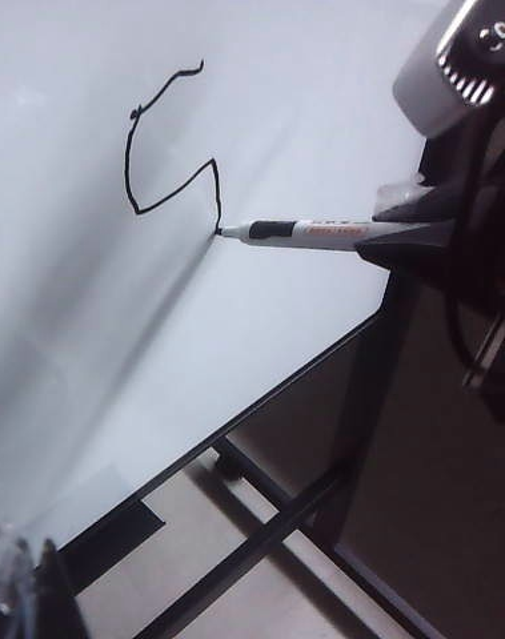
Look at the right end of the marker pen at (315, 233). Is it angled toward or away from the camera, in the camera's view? toward
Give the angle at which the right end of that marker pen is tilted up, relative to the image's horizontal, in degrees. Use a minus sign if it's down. 1
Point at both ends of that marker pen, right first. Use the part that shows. (423, 231) and (219, 235)
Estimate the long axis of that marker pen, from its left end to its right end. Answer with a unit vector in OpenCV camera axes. (0.80, 0.10, -0.59)
